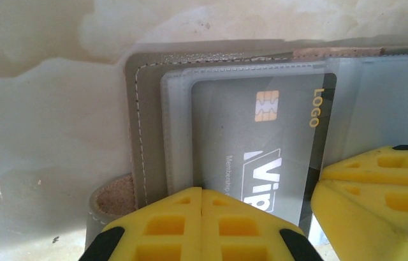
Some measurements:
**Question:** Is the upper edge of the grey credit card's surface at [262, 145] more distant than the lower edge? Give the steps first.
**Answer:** Normal (right, down, forward): (0.29, 0.37, -0.88)
Result: No.

